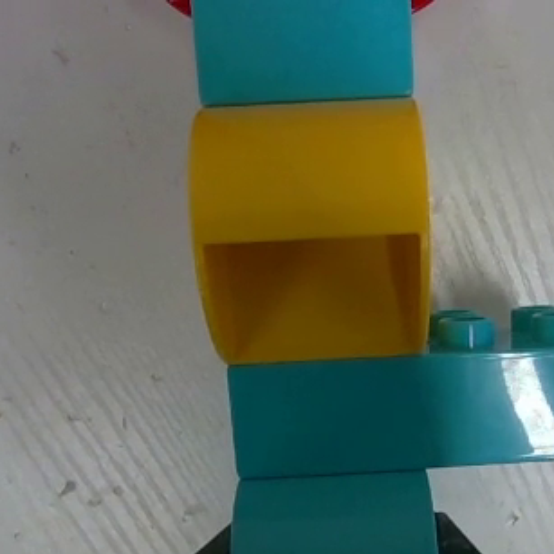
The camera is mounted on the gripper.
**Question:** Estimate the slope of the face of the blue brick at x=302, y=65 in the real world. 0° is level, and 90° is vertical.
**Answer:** 4°

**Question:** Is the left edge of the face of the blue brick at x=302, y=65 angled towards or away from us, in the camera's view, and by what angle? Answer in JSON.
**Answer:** {"direction": "away", "degrees": 1}

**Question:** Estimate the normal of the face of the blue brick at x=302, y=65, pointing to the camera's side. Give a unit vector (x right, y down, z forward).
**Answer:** x=-0.06, y=0.01, z=-1.00

